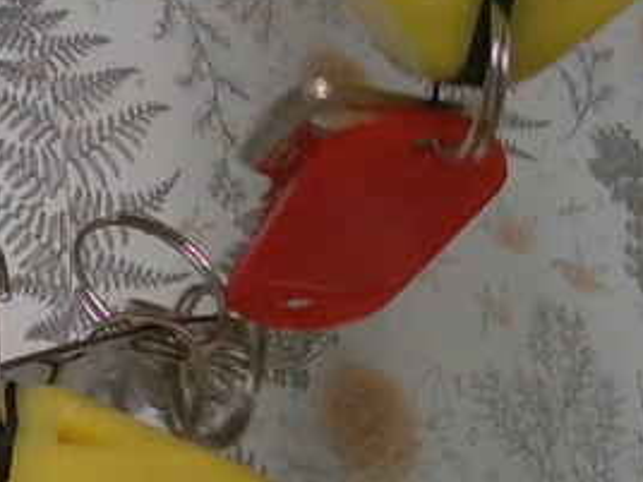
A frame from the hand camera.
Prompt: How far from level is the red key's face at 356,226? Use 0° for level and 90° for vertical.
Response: 80 degrees.

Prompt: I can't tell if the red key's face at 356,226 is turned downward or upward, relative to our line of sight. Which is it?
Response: Downward.

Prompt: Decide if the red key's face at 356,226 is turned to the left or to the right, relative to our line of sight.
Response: To the right.

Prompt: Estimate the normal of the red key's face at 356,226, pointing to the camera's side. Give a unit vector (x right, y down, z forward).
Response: (0.10, 0.82, -0.56)

